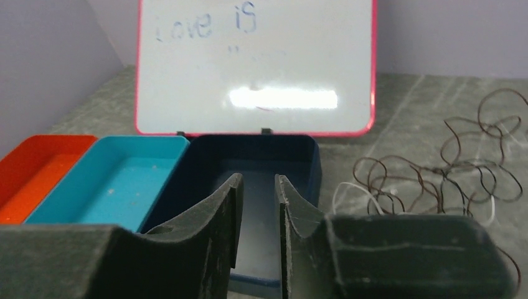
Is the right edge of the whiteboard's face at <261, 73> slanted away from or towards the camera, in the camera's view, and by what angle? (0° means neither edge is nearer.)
towards the camera by 25 degrees

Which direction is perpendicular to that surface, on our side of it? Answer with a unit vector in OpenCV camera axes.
(-0.39, -0.02, -0.92)

